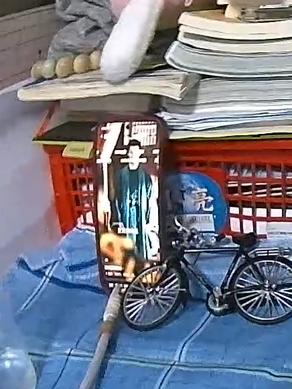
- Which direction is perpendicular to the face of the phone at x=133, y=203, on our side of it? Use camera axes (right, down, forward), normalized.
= [-0.46, 0.19, -0.87]
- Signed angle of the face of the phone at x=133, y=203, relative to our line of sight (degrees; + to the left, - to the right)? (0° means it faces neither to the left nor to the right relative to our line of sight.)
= 29
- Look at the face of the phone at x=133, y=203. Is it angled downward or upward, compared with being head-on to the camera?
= Downward
